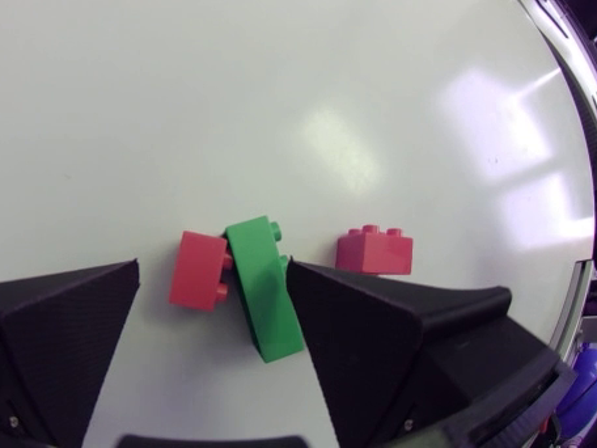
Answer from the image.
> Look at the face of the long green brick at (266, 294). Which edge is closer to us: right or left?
the left edge
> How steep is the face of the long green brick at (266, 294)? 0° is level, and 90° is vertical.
2°
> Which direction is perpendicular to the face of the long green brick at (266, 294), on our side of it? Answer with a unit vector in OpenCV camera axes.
(0.27, -0.13, -0.95)
